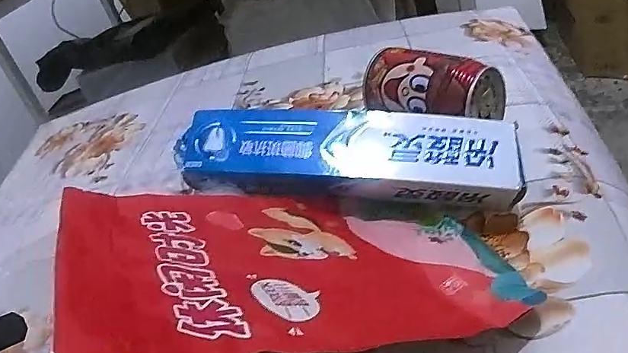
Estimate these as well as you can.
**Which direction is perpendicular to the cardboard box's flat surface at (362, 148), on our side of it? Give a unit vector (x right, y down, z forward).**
x=-0.15, y=-0.49, z=-0.86

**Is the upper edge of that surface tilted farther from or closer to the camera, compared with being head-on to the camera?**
farther

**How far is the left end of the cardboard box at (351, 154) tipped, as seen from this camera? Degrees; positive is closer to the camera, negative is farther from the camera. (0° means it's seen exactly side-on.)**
-8

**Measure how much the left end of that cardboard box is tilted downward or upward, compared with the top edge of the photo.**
3° up

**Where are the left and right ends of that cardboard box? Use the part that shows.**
(176, 150) and (524, 168)

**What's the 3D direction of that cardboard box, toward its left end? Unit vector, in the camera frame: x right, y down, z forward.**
x=-0.98, y=-0.05, z=0.20

